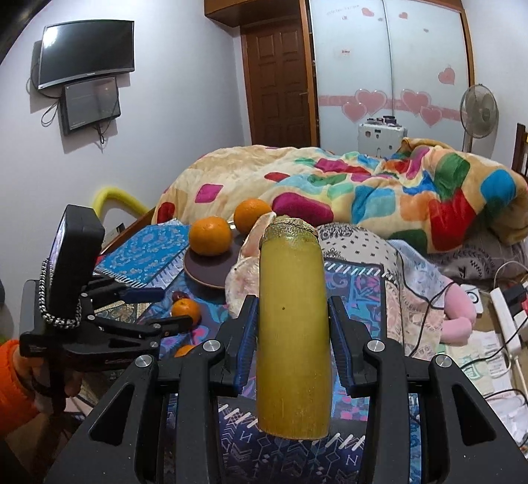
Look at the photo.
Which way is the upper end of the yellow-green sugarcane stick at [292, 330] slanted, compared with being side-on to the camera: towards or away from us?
Away from us
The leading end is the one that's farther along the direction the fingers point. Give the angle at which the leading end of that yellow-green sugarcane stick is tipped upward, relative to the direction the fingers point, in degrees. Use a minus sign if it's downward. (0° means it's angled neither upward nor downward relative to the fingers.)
45
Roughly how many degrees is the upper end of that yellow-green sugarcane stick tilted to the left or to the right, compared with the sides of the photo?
1° to the left
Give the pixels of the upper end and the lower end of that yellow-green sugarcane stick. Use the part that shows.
[290, 218] and [294, 439]
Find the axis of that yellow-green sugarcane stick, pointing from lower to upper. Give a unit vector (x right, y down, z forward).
[0.04, -0.86, 0.51]
